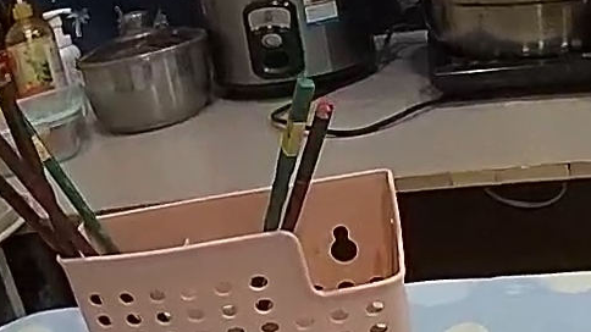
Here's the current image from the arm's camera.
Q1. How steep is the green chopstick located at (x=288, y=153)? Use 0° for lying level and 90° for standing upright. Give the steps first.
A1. Ends: lower (x=269, y=231); upper (x=308, y=75)
Axis, upper to lower (right, down, forward): x=-0.19, y=0.75, z=0.63
Up: x=-0.19, y=-0.92, z=-0.33
Result: 60 deg

